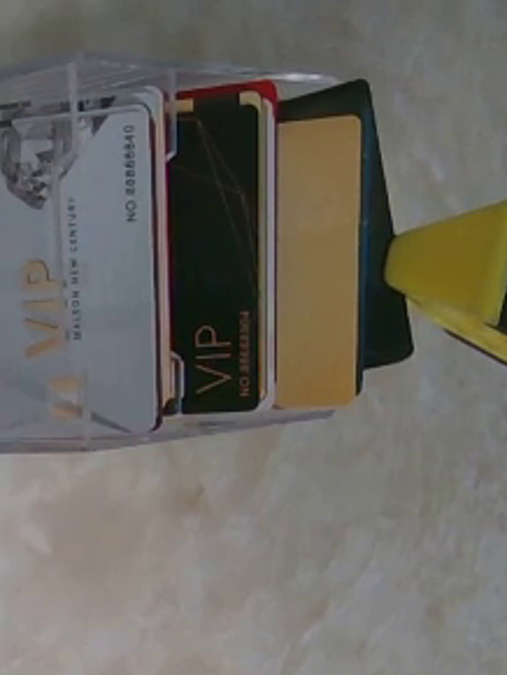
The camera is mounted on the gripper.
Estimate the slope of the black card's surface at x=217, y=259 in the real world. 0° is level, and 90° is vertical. 38°
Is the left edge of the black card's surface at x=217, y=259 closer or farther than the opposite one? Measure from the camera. Closer
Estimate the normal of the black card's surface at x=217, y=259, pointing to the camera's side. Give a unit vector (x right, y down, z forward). (0.31, 0.05, -0.95)
